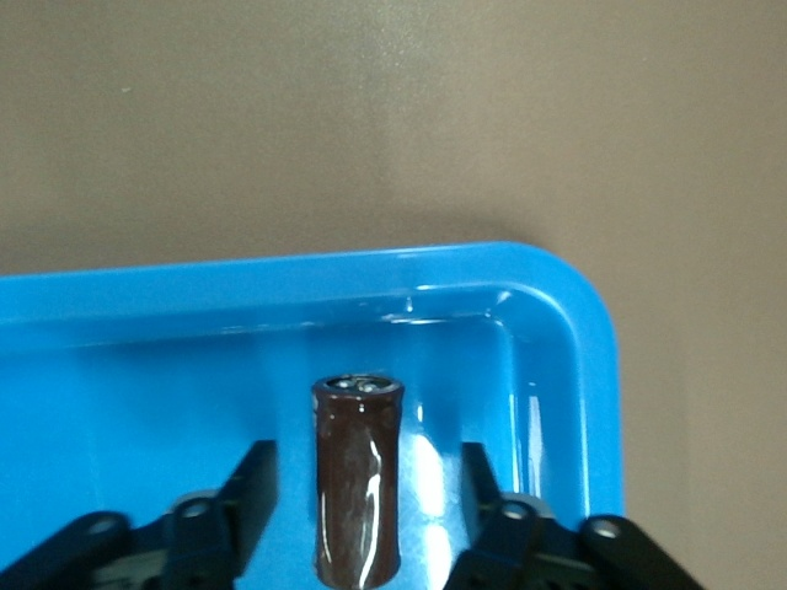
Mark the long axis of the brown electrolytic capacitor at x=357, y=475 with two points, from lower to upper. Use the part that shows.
x=358, y=589 and x=356, y=375
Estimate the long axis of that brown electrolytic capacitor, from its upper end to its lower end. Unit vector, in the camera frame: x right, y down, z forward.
x=0.00, y=1.00, z=0.05
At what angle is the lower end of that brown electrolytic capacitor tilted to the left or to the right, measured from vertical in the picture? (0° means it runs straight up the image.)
0°
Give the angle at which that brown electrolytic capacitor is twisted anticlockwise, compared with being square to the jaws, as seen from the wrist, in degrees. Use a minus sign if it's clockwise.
-1
